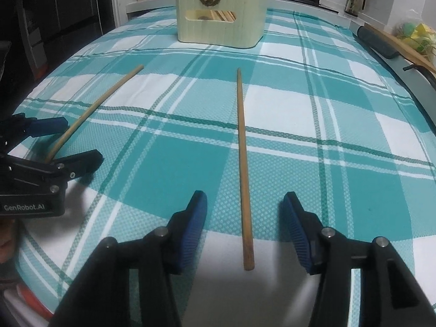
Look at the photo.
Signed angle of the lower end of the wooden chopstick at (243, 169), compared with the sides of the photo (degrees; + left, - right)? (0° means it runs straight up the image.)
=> -3
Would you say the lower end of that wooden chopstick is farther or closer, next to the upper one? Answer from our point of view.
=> Closer
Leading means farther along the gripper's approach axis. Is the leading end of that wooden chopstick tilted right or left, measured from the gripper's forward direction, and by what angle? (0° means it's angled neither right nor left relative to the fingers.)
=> Left by 3°
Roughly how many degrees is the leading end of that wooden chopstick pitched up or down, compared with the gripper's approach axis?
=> Up by 34°
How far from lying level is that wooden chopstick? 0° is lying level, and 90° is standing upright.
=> 1°
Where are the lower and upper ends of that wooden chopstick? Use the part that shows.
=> (249, 270) and (238, 68)
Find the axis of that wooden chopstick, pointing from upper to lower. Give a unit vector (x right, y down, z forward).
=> [-0.04, 0.82, -0.58]
